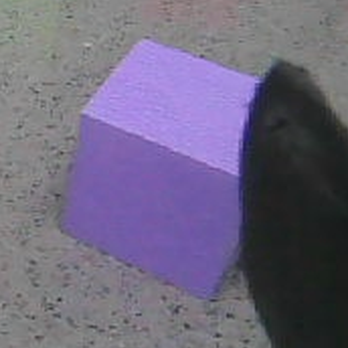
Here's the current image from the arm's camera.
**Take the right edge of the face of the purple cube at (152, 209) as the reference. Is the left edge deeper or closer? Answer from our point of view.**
Deeper

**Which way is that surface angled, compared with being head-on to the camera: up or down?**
Down

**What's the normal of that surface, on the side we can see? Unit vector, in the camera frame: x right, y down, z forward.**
x=-0.35, y=0.56, z=-0.75

